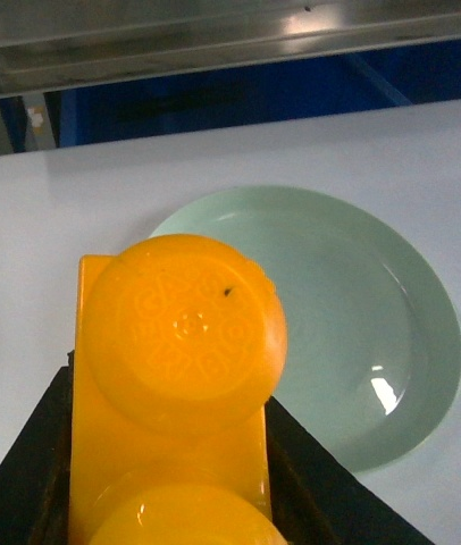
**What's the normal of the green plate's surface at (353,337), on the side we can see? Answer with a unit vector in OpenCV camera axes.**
x=0.11, y=-0.54, z=-0.84

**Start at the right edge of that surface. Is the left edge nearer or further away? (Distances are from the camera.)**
Nearer

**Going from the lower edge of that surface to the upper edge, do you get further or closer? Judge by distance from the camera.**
Further

